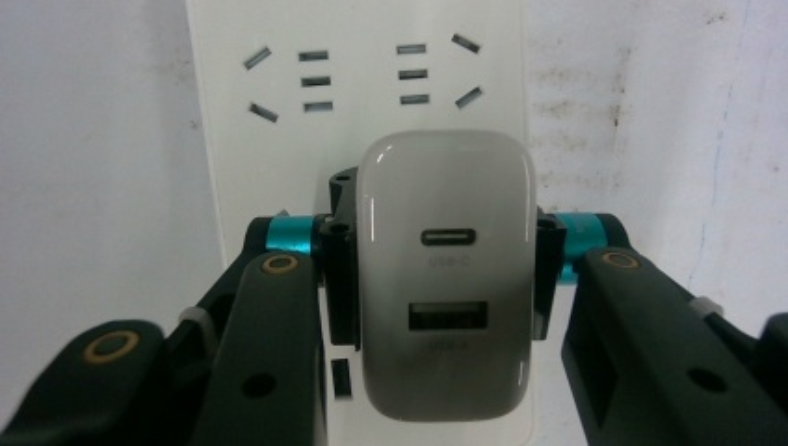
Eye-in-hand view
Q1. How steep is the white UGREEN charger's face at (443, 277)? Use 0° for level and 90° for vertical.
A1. 4°

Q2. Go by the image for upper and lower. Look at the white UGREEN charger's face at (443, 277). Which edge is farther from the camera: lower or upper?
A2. Lower

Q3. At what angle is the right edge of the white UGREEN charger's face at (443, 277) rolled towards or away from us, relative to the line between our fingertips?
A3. Towards by 1°

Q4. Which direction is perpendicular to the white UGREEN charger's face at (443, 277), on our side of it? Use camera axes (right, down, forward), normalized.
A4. [-0.02, 0.10, -0.99]

